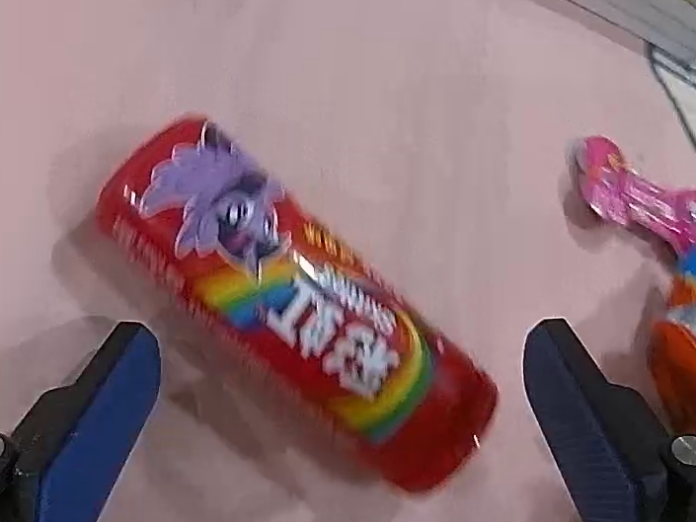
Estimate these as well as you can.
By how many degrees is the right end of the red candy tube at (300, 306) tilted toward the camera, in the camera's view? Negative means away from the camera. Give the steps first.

Ends: right (470, 453); left (137, 149)
Axis, left to right (right, down, forward): [0.73, 0.68, 0.11]
Result: -7

